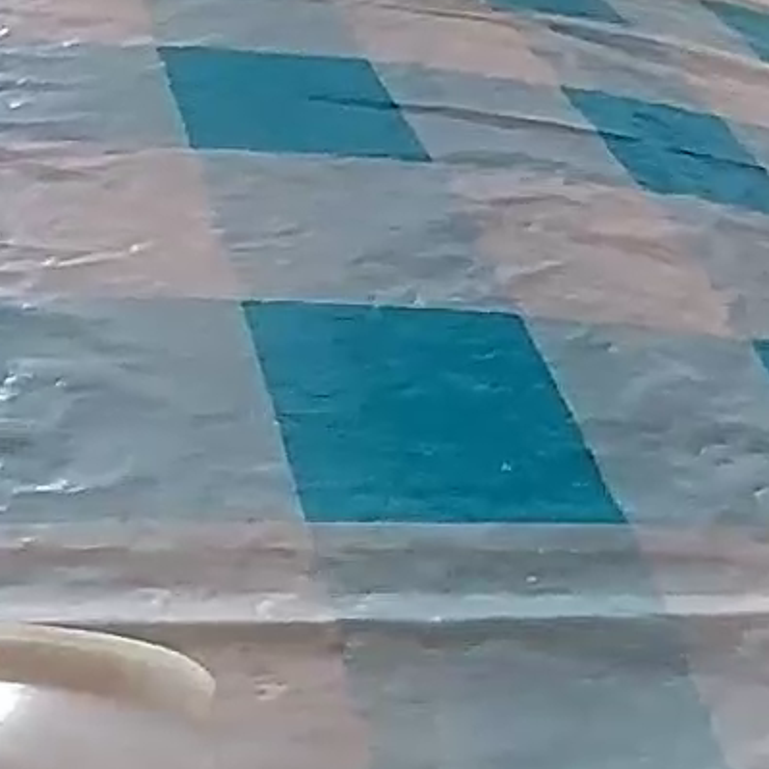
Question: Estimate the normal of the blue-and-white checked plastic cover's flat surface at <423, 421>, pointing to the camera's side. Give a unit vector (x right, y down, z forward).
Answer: x=0.24, y=-0.76, z=-0.61

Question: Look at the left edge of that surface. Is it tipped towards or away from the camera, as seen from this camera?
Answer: towards

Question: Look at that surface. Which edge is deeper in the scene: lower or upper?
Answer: upper

